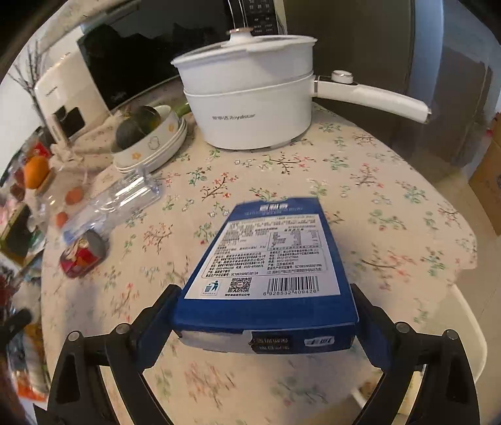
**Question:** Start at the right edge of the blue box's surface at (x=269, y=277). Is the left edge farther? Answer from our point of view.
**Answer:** Yep

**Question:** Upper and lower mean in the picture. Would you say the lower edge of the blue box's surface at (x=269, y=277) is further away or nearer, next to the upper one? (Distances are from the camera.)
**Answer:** Nearer

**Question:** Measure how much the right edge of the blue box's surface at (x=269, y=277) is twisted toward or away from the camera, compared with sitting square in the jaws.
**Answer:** 8 degrees toward

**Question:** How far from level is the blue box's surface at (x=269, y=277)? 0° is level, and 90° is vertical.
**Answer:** 29 degrees

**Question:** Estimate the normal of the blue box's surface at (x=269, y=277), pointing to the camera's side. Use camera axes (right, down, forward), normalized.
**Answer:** (-0.17, -0.90, -0.41)

